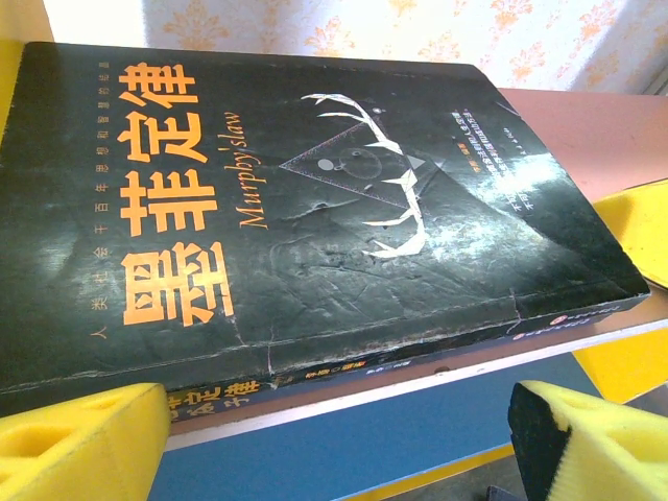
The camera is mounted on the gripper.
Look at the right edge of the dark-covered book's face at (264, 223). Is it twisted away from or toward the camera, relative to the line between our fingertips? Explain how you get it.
Normal (right, down, forward): [0.21, -0.60, -0.77]
Line between the fingertips: [1.00, -0.02, -0.01]
Result: away from the camera

